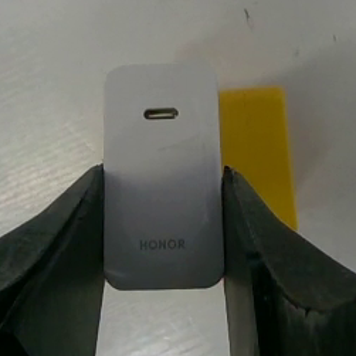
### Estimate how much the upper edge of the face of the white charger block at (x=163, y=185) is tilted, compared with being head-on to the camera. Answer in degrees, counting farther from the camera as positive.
4

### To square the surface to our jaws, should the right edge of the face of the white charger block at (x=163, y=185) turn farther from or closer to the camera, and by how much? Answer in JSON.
{"turn": "closer", "degrees": 2}

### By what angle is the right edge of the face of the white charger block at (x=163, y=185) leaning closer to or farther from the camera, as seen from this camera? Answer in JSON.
{"direction": "closer", "degrees": 1}

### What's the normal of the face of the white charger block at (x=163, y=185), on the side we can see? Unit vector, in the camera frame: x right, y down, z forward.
x=0.01, y=-0.09, z=-1.00

